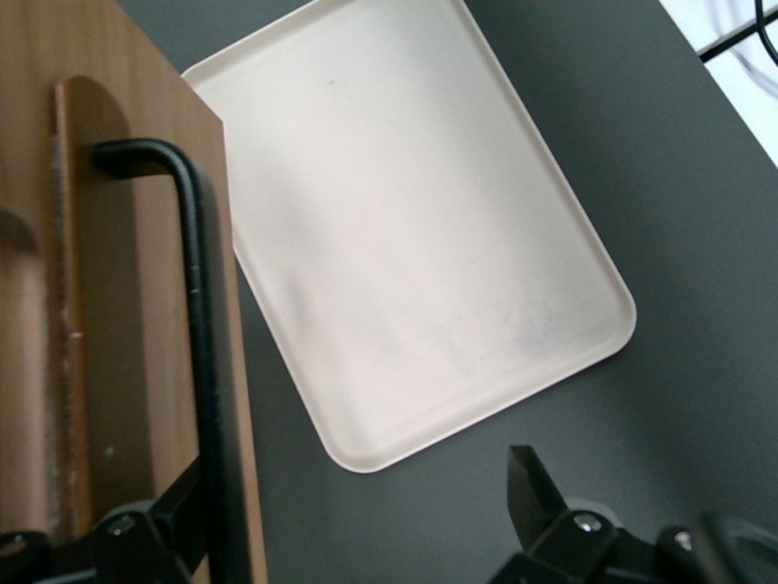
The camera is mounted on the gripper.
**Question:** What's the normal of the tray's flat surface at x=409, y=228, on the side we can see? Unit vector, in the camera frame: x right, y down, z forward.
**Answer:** (-0.11, -0.09, -0.99)

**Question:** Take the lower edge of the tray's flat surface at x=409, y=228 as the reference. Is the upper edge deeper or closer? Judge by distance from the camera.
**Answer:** deeper

